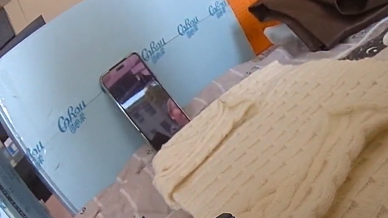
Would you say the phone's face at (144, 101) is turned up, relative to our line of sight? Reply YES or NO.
YES

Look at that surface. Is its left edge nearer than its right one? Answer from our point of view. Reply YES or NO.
YES

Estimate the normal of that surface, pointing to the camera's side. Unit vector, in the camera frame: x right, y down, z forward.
[0.31, -0.30, -0.90]

